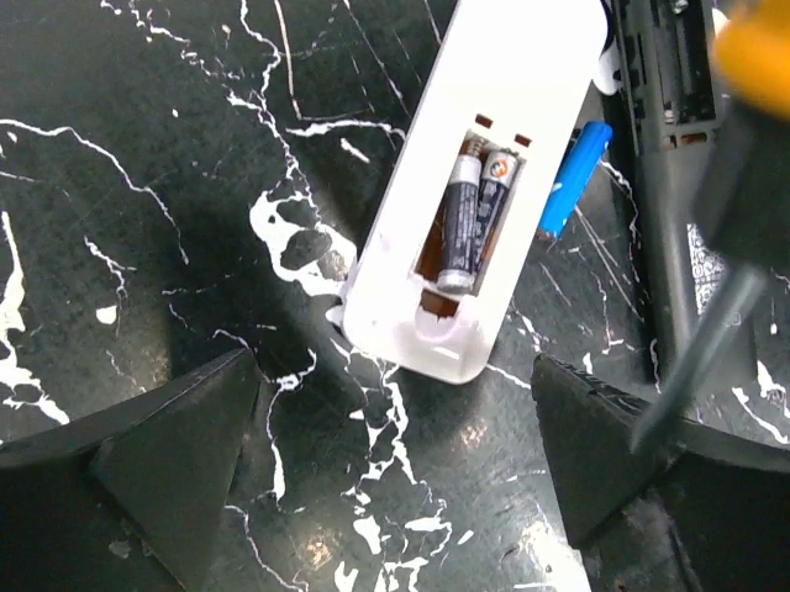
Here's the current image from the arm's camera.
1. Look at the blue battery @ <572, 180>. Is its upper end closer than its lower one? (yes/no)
No.
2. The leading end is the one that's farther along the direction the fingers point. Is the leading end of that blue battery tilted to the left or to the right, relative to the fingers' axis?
Right.
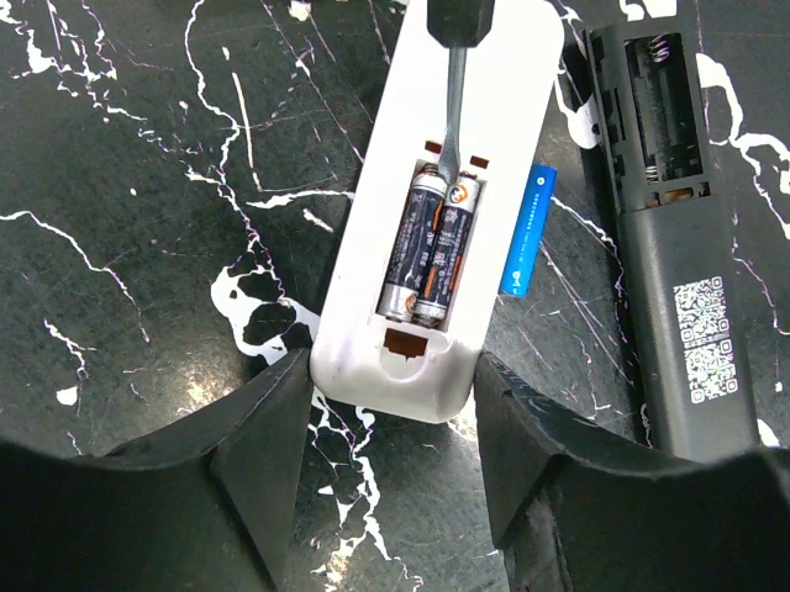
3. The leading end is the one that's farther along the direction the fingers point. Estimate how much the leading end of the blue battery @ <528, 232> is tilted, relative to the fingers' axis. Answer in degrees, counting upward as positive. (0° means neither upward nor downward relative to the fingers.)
42
